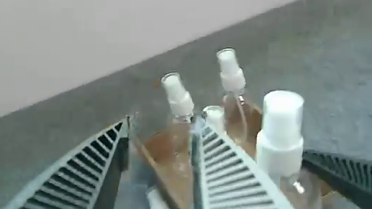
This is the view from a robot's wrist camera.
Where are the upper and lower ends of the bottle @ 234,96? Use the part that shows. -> 228,48 and 240,146
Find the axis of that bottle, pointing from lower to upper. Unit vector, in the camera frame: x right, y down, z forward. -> [-0.17, -0.58, -0.80]
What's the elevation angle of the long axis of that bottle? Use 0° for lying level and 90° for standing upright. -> 82 degrees
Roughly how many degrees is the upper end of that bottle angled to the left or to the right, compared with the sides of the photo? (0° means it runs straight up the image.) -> 7 degrees left
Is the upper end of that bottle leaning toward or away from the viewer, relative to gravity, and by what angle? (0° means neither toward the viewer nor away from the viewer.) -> 7 degrees toward
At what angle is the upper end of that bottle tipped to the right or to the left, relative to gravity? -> 5 degrees left
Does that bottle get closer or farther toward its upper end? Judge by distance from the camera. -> Closer
